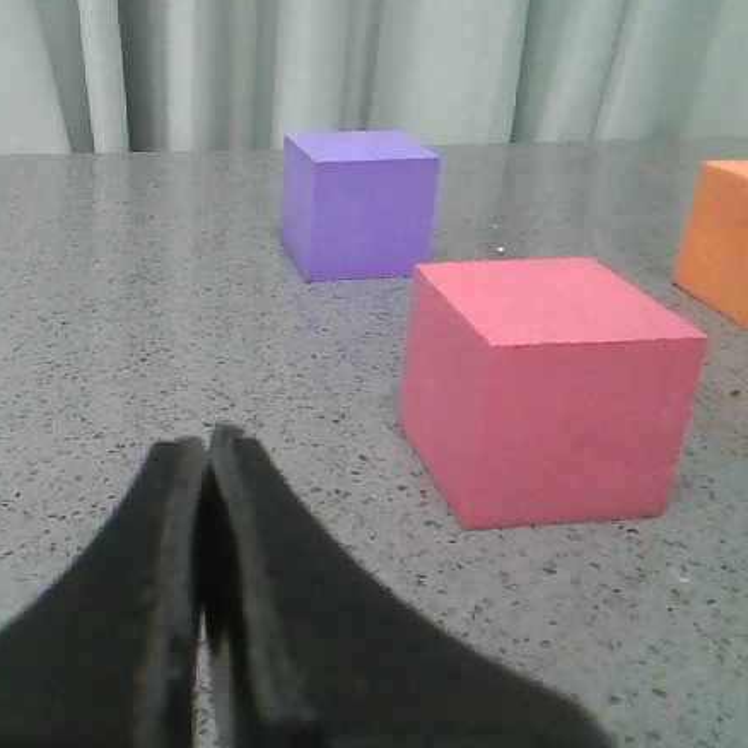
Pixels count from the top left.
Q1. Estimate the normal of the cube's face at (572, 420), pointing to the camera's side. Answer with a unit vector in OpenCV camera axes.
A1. x=0.26, y=0.47, z=-0.84

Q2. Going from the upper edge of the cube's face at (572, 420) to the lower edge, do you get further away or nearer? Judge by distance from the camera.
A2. Further away.

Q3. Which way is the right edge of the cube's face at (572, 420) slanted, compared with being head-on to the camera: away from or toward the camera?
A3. Away.

